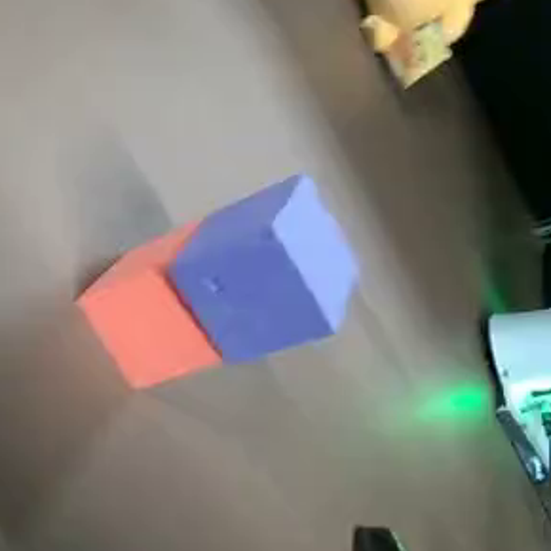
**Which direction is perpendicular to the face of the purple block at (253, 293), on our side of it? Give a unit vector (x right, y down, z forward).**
[-0.29, 0.50, -0.82]

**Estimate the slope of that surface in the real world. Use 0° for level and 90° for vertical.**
89 degrees.

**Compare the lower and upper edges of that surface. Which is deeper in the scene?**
Lower.

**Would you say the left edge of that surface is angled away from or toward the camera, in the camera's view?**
Away.

